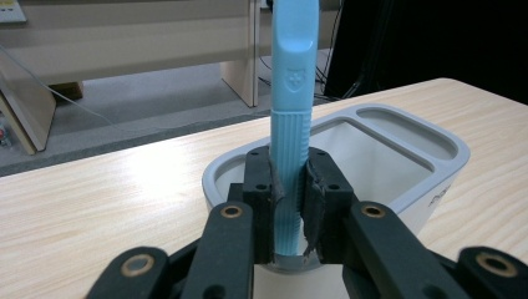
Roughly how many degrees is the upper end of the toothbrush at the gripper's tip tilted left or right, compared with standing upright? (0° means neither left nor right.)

4 degrees left.

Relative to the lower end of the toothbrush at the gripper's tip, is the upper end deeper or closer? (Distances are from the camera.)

Closer.

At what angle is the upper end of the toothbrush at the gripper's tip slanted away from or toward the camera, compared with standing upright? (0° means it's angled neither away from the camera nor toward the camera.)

13 degrees away.

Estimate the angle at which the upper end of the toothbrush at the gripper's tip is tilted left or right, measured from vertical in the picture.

2 degrees right.

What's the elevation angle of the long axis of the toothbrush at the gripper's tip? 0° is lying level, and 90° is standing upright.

76 degrees.

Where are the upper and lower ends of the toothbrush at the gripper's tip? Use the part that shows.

(295, 0) and (287, 255)

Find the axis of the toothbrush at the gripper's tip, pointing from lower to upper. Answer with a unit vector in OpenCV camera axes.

(-0.01, -0.93, -0.37)

